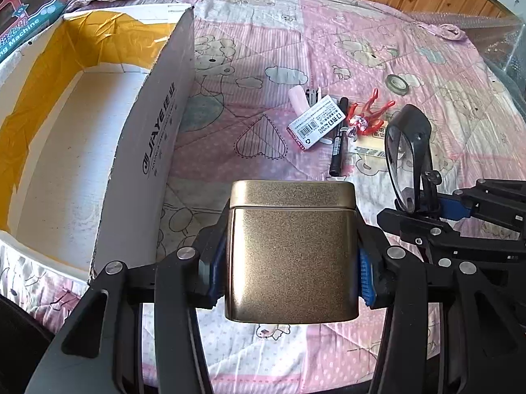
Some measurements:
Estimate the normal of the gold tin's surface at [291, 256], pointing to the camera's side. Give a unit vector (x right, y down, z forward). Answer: x=-0.03, y=-0.22, z=-0.97
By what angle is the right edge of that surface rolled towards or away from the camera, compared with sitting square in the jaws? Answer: away by 3°
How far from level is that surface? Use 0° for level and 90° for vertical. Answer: 11°
